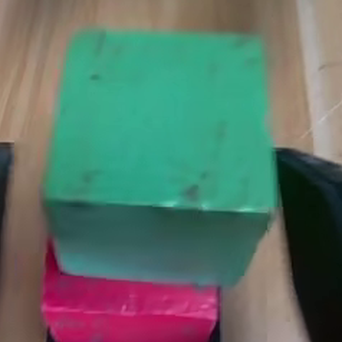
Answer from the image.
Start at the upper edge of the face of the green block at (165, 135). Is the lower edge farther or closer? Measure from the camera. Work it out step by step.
Normal (right, down, forward): [0.04, -0.50, -0.86]
Result: Closer.
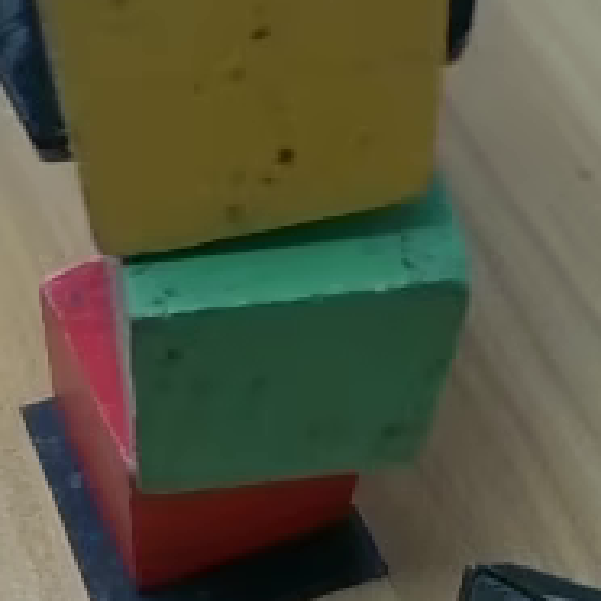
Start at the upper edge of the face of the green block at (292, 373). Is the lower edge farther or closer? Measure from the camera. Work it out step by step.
Normal (right, down, forward): [0.16, 0.73, -0.66]
Result: Farther.
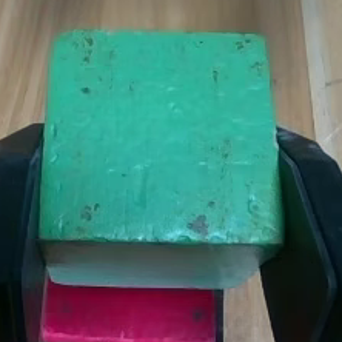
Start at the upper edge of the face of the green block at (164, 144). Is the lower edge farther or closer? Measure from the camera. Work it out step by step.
Normal (right, down, forward): [0.10, -0.33, -0.94]
Result: Closer.
